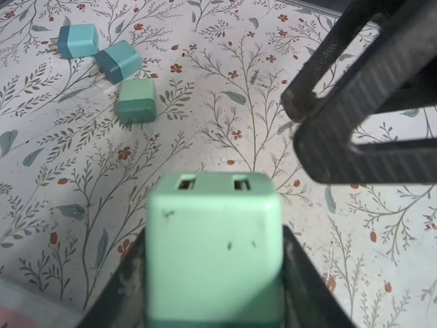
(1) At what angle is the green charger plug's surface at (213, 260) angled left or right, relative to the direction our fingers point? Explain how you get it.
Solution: Normal (right, down, forward): x=0.00, y=0.15, z=-0.99
Fingers: x=-0.03, y=-0.66, z=0.75
Result: left by 2 degrees
